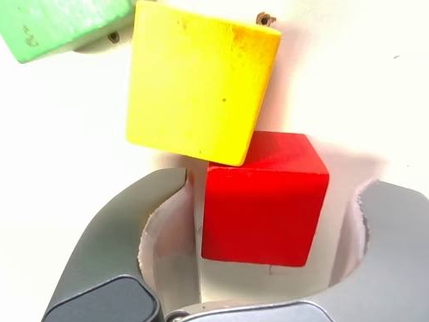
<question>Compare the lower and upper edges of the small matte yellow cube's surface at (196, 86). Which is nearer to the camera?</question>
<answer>the upper edge</answer>
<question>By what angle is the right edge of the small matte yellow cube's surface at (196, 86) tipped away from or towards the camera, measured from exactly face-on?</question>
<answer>5° towards the camera</answer>
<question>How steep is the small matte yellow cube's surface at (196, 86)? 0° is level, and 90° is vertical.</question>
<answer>2°</answer>
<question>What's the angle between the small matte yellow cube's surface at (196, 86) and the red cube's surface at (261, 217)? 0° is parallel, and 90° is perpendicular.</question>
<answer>3°</answer>
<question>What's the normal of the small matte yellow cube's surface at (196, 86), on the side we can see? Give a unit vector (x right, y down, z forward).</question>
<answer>[-0.04, 0.36, -0.93]</answer>
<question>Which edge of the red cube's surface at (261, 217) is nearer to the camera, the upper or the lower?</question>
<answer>the upper edge</answer>
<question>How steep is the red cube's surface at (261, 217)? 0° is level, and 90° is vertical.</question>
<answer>6°</answer>
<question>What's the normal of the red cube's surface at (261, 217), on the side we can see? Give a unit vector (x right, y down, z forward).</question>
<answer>[-0.06, 0.30, -0.95]</answer>
